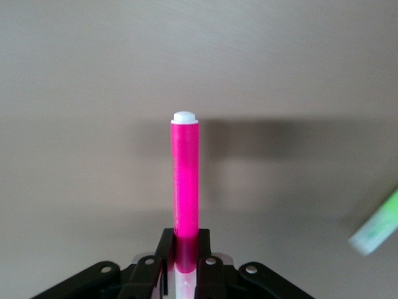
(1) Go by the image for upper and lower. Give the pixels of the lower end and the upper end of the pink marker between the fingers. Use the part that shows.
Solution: (x=187, y=273) and (x=183, y=111)
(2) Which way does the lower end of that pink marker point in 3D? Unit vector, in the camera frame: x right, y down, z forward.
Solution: [0.01, 0.97, 0.23]
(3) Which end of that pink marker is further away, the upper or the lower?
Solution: The lower end
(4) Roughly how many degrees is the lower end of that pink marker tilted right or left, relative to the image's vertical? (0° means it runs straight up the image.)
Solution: 1 degree right
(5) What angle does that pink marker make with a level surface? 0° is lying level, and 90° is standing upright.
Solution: 3 degrees
